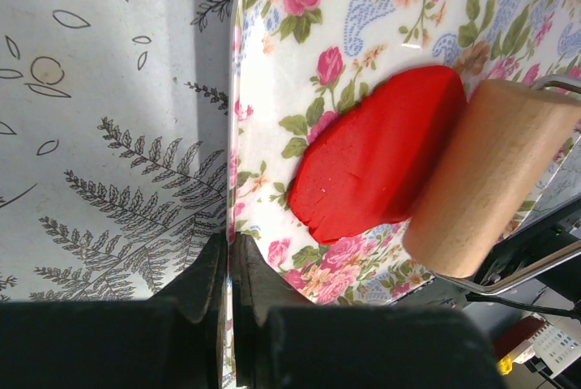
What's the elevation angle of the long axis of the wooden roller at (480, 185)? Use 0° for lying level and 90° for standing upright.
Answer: 3°
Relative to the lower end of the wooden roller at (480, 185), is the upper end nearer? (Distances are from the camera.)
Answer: Yes
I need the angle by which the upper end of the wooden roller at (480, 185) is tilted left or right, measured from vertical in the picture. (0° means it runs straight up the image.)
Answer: 28° right
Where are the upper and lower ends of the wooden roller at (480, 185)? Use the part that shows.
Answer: (532, 85) and (434, 271)
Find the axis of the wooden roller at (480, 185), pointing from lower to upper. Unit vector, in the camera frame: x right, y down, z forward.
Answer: x=0.19, y=-0.86, z=-0.47
